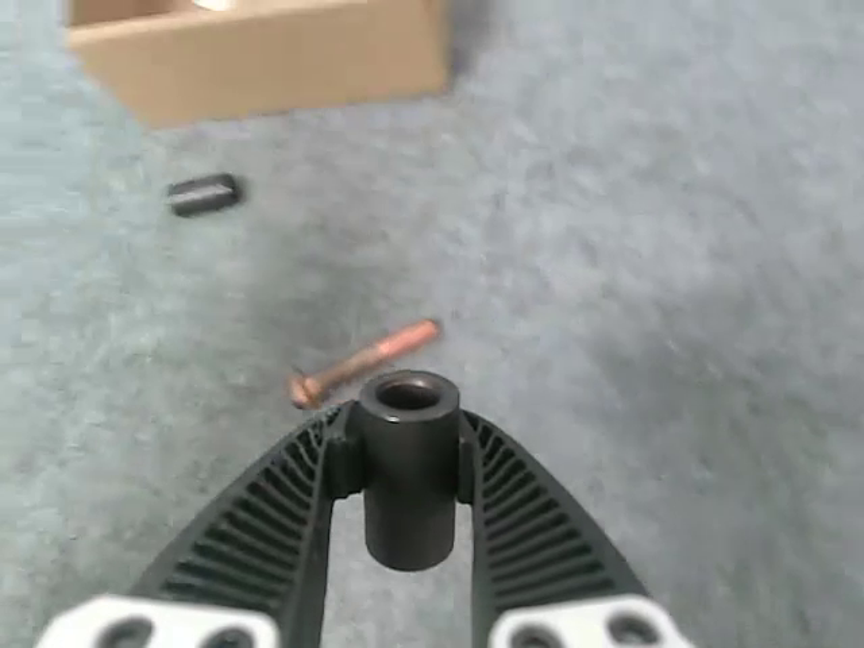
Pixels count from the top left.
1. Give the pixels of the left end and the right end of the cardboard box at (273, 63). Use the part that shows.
(76, 78) and (448, 51)
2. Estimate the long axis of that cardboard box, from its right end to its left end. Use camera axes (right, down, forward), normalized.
[-0.99, 0.04, 0.10]
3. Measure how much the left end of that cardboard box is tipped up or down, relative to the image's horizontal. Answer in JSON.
{"direction": "down", "degrees": 4}
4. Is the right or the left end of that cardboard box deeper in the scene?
Left
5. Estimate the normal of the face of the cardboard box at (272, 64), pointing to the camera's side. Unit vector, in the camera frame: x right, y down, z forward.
[0.00, 0.94, -0.33]
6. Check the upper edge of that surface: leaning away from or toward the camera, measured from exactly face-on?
Toward
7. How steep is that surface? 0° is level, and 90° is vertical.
89°
